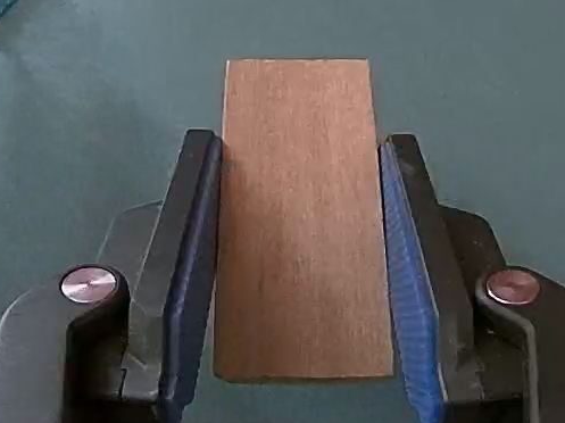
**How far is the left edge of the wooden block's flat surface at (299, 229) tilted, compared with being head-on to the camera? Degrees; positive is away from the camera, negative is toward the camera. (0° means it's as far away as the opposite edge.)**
0

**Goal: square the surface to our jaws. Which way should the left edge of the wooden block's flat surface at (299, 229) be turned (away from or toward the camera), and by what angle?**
turn it 1° toward the camera

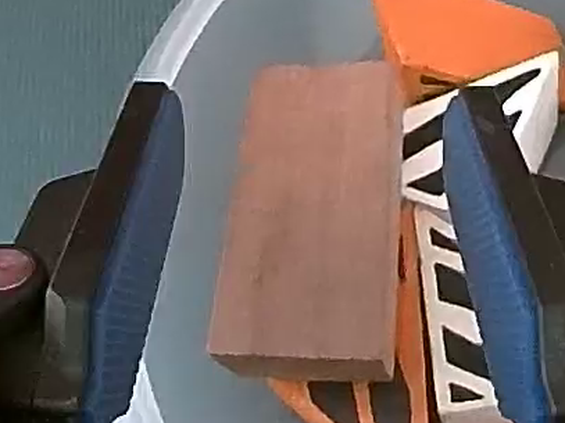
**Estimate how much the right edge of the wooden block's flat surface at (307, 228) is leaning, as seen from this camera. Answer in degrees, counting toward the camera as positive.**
13

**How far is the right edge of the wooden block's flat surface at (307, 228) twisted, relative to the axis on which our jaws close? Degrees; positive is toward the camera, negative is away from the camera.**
12

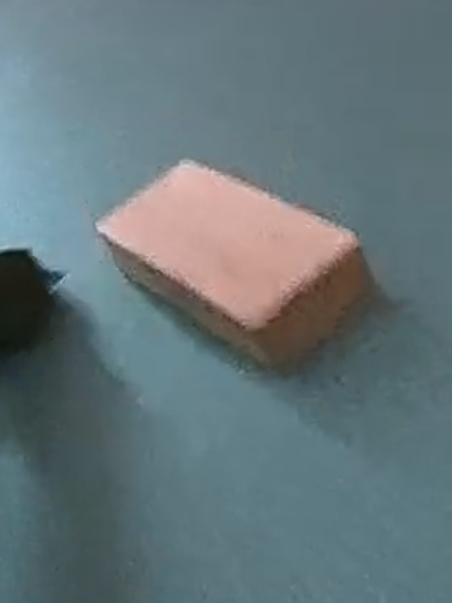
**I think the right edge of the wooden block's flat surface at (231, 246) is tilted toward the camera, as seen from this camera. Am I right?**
yes

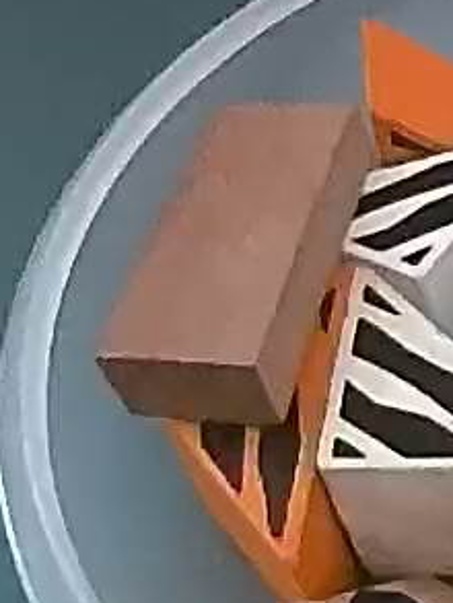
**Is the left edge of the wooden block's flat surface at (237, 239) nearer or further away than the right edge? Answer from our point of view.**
further away

